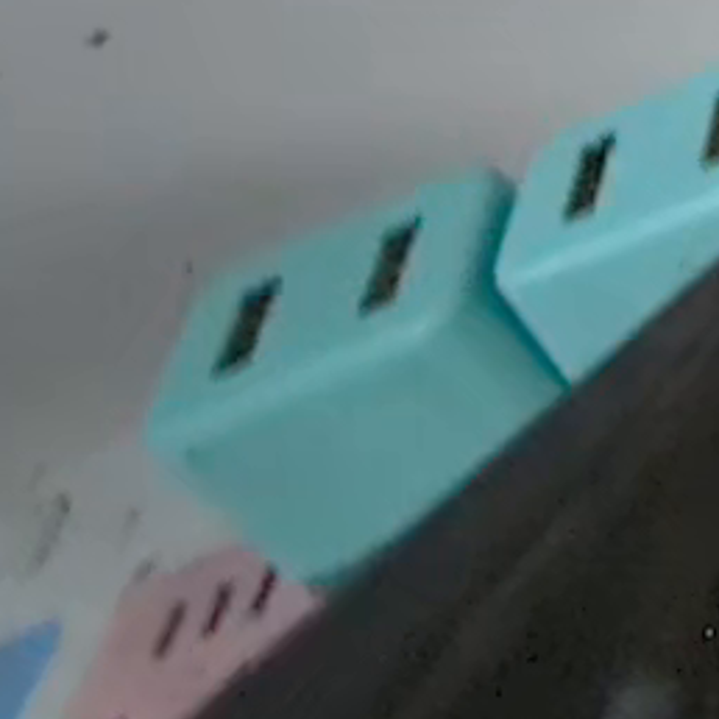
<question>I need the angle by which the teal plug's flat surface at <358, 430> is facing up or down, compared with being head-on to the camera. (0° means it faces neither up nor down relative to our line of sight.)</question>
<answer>55° down</answer>
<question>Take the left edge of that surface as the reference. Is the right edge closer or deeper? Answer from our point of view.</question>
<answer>Closer</answer>
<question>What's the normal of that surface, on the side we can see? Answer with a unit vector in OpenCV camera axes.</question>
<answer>[-0.12, 0.80, -0.58]</answer>
